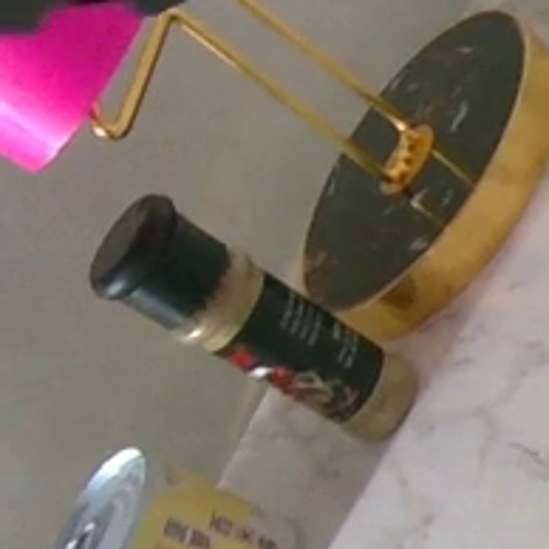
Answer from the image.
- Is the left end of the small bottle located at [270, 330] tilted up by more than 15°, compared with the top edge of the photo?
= Yes
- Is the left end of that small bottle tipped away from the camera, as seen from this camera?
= No
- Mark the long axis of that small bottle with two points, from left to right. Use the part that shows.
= [110, 231] and [407, 415]
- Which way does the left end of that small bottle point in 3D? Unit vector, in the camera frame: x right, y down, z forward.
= x=-0.80, y=-0.53, z=-0.28
